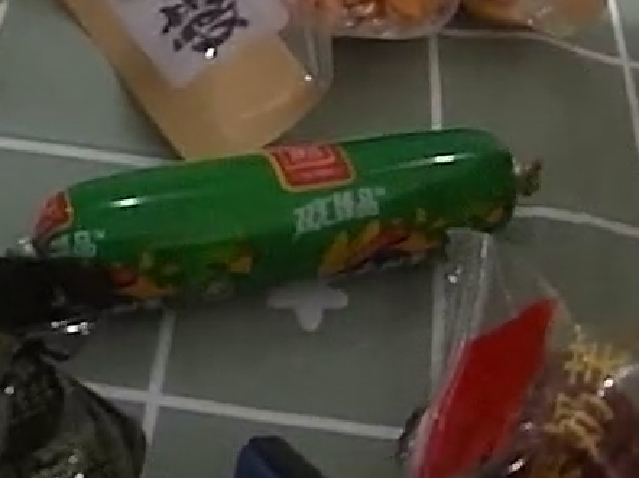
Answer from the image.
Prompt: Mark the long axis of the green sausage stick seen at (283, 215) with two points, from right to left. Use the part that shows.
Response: (537, 172) and (26, 256)

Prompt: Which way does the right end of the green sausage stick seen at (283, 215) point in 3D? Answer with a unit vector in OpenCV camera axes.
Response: x=0.94, y=-0.16, z=0.30

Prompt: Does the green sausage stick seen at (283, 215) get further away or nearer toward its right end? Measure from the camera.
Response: Further away

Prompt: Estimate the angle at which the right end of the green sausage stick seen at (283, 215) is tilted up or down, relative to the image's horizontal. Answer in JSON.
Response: {"direction": "up", "degrees": 9}

